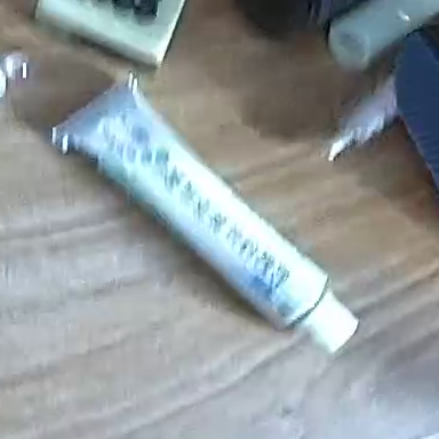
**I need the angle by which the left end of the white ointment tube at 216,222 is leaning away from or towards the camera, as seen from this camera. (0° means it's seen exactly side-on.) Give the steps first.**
Ends: left 90,96; right 348,339
Axis, right to left (right, down, forward): [-0.71, -0.70, 0.03]
Result: Away by 2 degrees.

